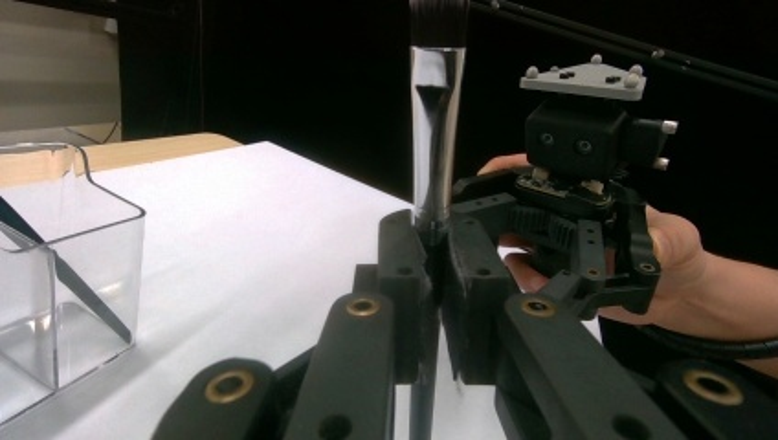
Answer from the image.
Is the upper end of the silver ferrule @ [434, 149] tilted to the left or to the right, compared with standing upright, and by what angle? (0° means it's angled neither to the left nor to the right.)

18° left.

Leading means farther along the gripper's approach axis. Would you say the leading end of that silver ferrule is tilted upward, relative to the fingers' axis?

No.

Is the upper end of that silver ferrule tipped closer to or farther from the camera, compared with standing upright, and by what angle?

13° closer.

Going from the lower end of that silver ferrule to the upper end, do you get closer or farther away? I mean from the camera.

Closer.

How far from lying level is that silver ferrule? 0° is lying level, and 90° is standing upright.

68°.

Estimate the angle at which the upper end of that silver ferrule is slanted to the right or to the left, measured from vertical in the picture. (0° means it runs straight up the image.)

1° right.

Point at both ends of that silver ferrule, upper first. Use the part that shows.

[436, 48] and [432, 243]

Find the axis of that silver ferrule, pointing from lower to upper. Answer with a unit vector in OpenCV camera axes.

x=-0.04, y=-0.83, z=-0.55

